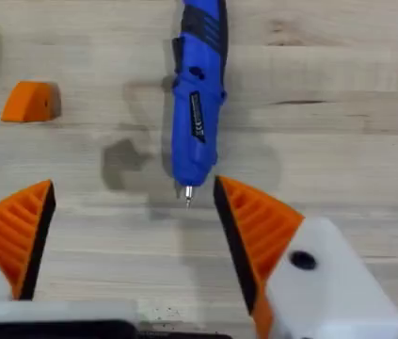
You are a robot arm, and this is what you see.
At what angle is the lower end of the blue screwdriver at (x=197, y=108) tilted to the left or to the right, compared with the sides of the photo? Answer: left by 5°
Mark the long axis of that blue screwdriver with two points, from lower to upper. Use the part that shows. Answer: (x=188, y=206) and (x=207, y=0)
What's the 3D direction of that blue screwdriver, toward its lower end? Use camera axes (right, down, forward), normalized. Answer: x=-0.09, y=0.99, z=0.11
